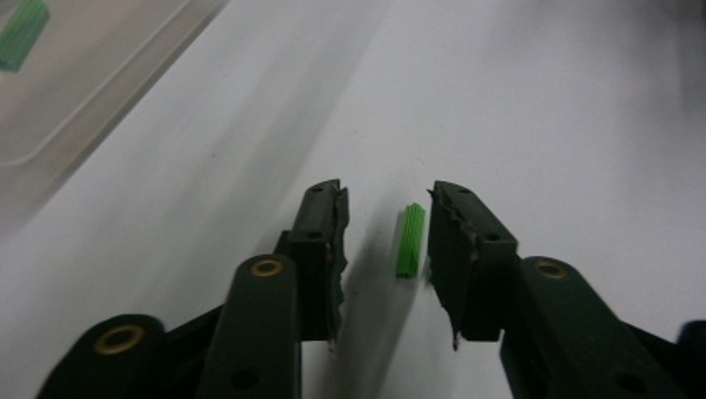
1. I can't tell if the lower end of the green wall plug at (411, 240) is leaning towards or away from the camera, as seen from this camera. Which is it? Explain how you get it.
Ends: lower (405, 278); upper (416, 203)
Axis, upper to lower (right, down, forward): (-0.21, 0.86, -0.47)
Result: Towards
